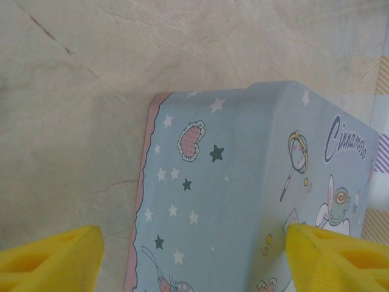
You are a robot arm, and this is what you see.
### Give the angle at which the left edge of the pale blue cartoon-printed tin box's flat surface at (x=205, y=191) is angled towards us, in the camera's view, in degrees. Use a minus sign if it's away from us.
-43

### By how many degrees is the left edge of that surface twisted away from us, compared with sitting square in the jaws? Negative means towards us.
46

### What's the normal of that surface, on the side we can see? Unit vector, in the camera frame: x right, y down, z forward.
[-0.71, -0.07, -0.70]

